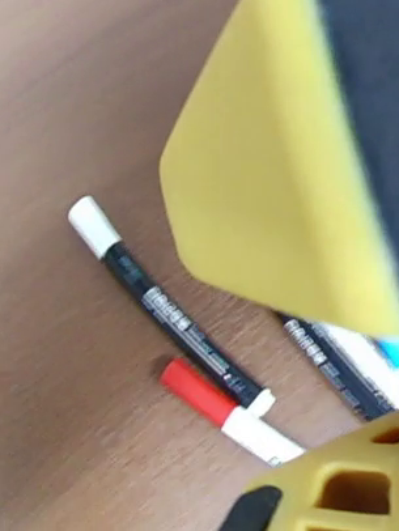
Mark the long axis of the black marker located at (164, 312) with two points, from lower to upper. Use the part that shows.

(267, 410) and (74, 204)

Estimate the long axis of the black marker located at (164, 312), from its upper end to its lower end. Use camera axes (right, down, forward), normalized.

x=0.70, y=0.68, z=-0.23

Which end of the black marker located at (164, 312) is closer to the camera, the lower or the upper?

lower

